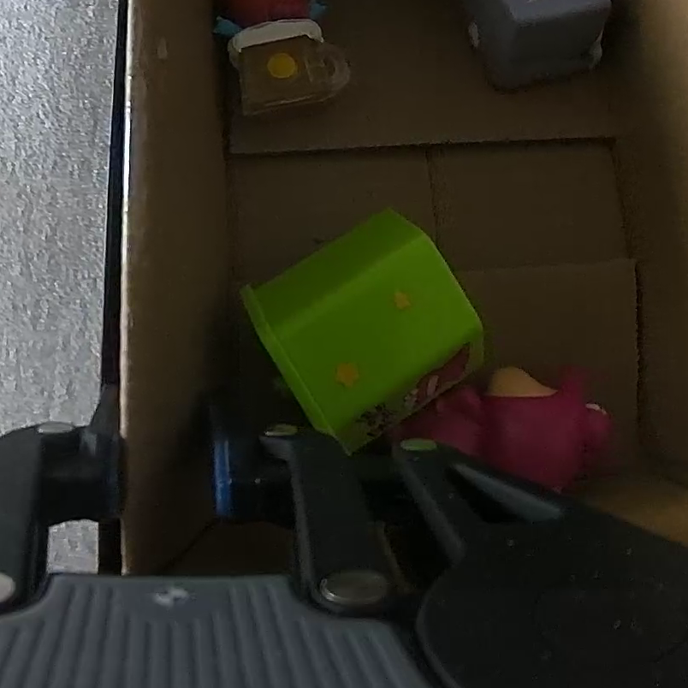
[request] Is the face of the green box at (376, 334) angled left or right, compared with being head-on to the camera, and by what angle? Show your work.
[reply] Normal (right, down, forward): x=0.11, y=-0.03, z=-0.99
Result: 9 deg right.
